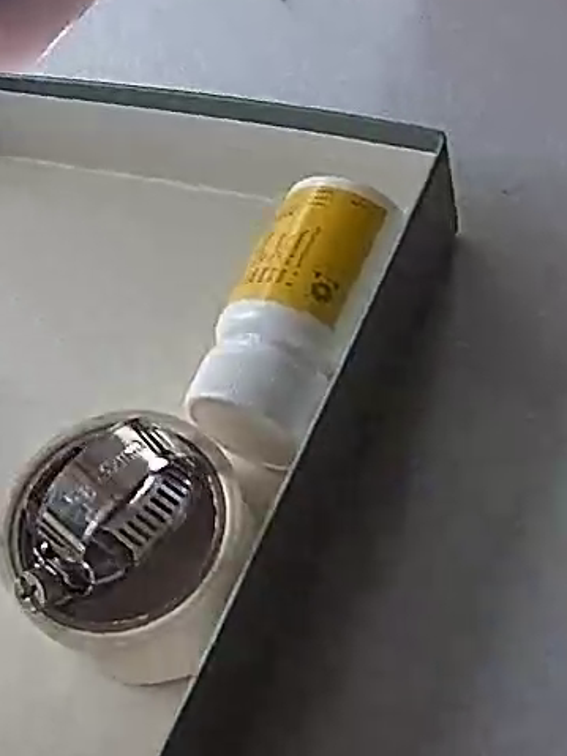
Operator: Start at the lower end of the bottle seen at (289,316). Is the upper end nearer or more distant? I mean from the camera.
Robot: more distant
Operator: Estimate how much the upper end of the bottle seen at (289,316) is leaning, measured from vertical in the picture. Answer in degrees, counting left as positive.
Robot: -23
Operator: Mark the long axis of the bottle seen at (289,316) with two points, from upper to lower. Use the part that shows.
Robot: (346,178) and (231,454)
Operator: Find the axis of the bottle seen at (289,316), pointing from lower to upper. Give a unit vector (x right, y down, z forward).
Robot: x=0.35, y=-0.85, z=0.39
